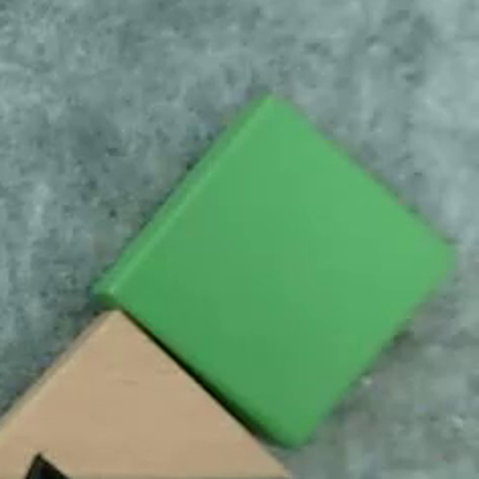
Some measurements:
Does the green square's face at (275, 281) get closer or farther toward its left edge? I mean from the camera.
Closer.

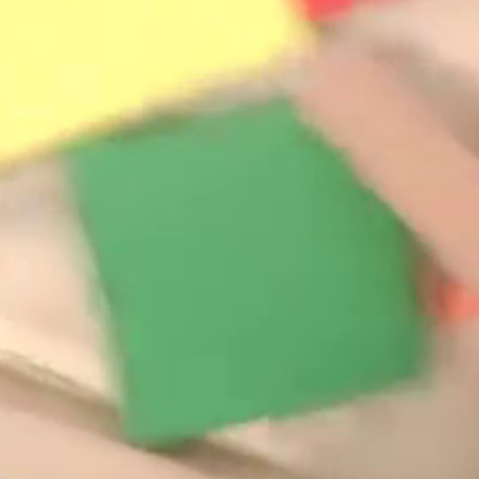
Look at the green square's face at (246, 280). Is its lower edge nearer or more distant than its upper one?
More distant.

